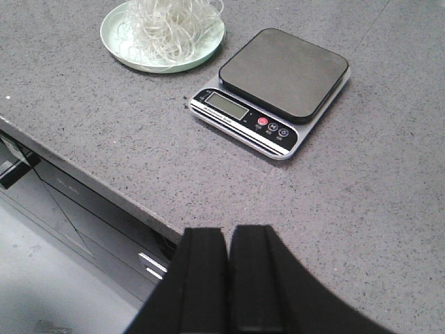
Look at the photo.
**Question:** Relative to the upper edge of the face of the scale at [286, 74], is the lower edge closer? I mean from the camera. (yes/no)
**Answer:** Yes

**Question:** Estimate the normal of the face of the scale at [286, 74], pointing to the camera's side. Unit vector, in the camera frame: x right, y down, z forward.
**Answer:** x=0.05, y=-0.56, z=-0.83

